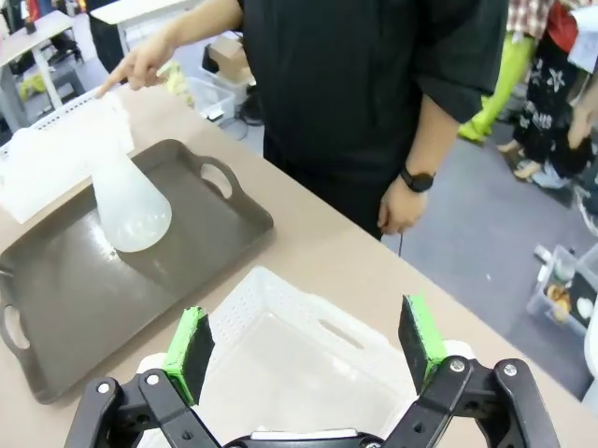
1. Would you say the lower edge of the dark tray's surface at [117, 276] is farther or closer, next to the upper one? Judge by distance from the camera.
Closer
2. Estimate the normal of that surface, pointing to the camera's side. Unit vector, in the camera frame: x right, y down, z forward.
(0.01, -0.62, -0.78)
